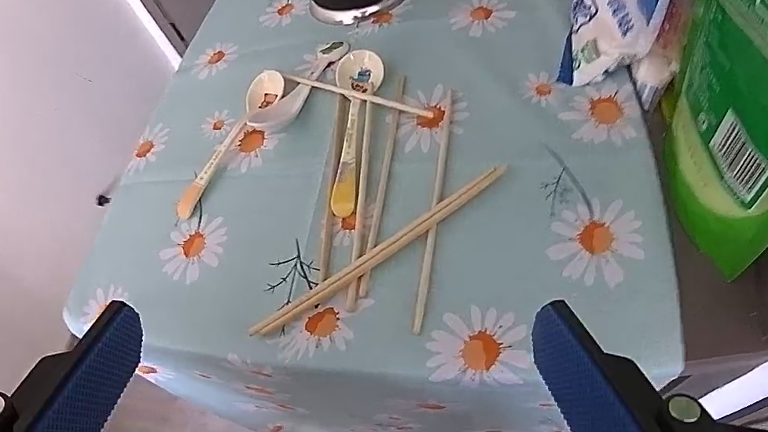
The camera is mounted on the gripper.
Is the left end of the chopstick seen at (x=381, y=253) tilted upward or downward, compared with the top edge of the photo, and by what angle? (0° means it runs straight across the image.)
34° down
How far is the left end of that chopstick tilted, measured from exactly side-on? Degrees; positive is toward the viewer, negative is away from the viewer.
4
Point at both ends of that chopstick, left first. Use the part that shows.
(x=252, y=336) and (x=506, y=164)
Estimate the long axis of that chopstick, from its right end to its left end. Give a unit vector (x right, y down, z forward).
(-0.82, 0.55, -0.12)
